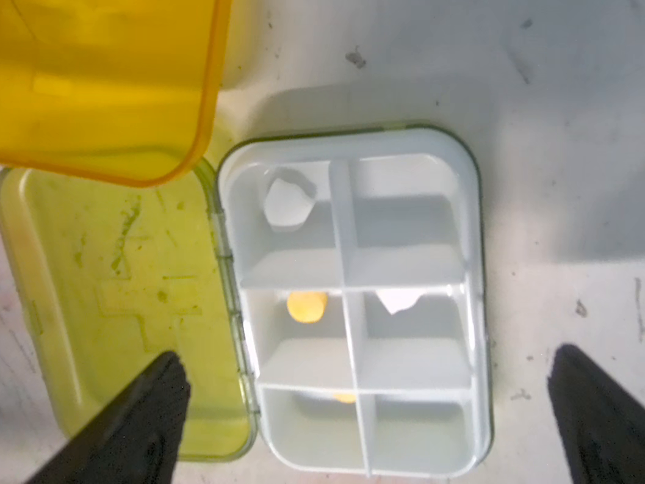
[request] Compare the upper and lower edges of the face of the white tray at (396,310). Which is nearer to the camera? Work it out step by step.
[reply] Normal (right, down, forward): x=-0.22, y=0.45, z=-0.87
Result: the upper edge
